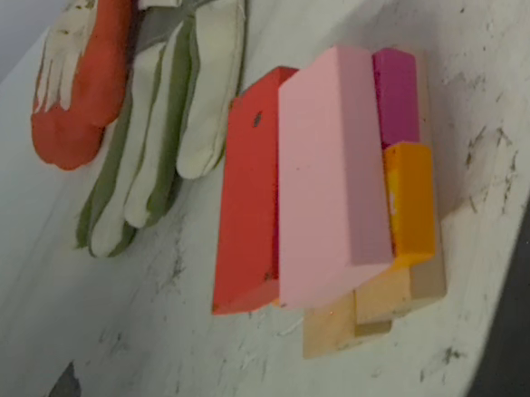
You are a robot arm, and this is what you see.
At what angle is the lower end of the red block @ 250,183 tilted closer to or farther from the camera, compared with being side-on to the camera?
17 deg closer.
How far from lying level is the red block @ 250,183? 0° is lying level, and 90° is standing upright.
0 deg.
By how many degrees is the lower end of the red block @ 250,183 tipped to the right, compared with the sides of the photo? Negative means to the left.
-4
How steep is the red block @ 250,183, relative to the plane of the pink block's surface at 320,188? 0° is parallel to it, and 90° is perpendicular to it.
1 deg.
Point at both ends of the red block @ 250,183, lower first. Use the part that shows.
240,313 and 258,68
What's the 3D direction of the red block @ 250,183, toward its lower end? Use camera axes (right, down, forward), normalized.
[0.04, 0.96, -0.27]
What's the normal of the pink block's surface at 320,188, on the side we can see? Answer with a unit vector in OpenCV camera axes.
[-0.81, -0.12, -0.58]
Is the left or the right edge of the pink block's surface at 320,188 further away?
Left.
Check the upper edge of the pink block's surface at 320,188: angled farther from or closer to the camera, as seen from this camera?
Farther.
